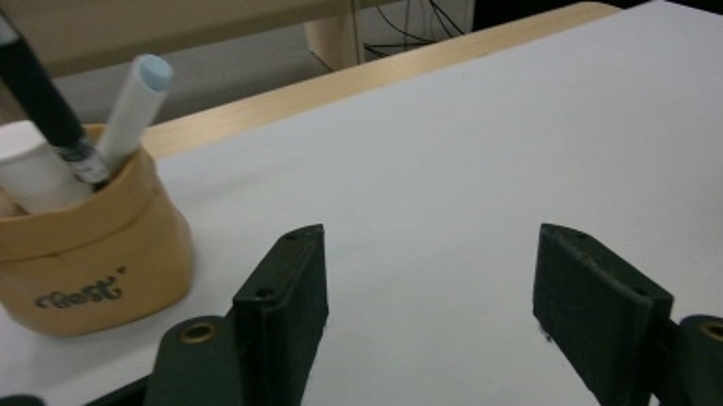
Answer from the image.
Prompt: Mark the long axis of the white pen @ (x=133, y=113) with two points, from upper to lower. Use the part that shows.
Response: (x=162, y=59) and (x=103, y=168)

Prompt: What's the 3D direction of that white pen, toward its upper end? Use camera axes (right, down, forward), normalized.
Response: x=0.64, y=-0.55, z=-0.53

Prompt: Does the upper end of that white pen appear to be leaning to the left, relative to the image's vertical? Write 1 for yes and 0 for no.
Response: 0

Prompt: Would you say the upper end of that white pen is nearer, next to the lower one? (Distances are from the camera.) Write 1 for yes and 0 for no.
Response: 1

